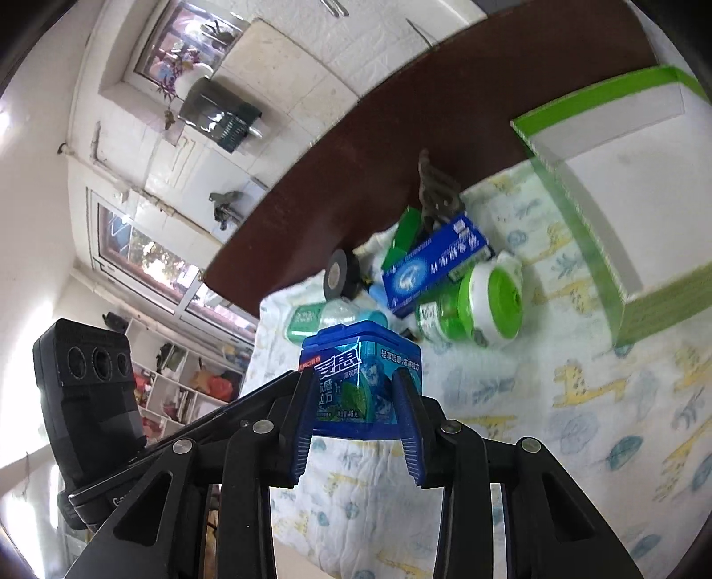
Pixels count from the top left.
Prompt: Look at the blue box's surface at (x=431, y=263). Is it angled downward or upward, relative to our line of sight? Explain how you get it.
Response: Normal (right, down, forward): [-0.69, -0.49, -0.53]
Result: up

